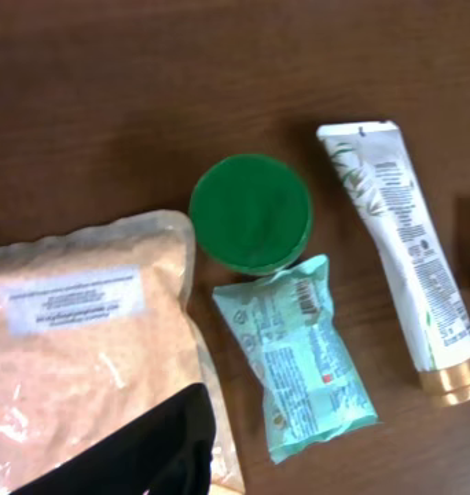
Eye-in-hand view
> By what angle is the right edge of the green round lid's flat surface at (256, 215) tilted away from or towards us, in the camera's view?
4 degrees towards
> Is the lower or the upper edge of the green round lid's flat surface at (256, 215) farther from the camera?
upper
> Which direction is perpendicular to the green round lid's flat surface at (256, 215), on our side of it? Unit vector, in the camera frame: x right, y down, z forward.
(-0.11, -0.09, -0.99)
